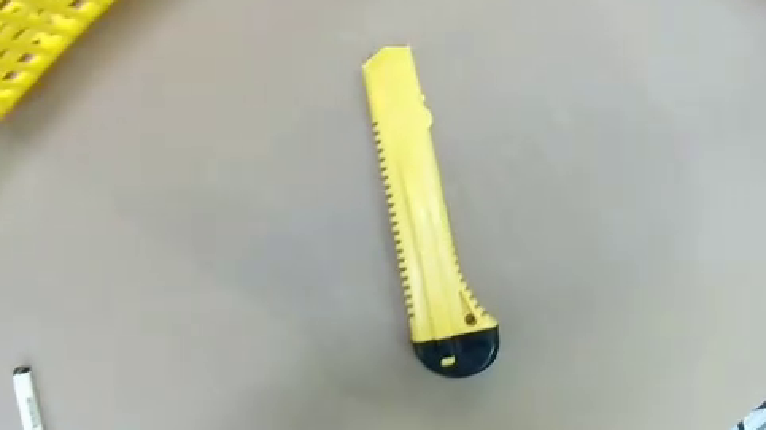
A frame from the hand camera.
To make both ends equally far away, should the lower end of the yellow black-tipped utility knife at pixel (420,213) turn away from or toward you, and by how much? turn it away from me by 2 deg
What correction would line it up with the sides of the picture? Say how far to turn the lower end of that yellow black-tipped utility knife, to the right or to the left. turn it to the left by 13 deg
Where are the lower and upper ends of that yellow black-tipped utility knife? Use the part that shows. (456,379) and (380,48)
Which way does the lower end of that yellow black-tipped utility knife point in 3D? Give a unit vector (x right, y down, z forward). (0.22, 0.97, -0.05)
